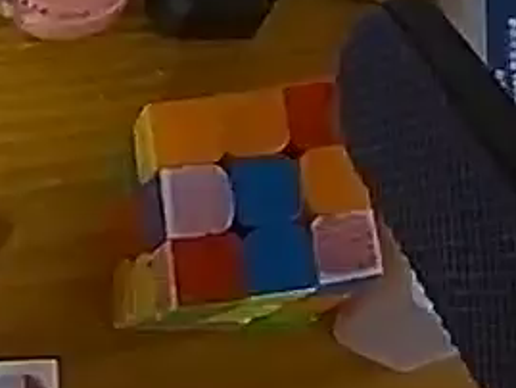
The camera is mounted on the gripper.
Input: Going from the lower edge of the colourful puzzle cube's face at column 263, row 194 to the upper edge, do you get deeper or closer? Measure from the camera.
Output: deeper
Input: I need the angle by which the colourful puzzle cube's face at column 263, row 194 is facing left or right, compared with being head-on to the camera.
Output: right by 18°
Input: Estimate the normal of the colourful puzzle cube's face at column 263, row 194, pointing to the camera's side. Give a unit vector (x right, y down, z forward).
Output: (0.30, -0.28, -0.91)
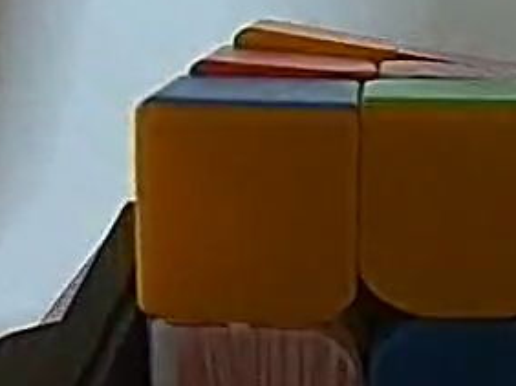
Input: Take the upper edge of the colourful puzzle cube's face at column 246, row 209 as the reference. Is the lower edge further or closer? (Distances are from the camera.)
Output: further
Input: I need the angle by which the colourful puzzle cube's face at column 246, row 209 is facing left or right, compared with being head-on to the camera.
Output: left by 9°
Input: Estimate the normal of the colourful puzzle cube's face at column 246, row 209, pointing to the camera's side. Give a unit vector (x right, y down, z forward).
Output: (-0.15, 0.19, -0.97)
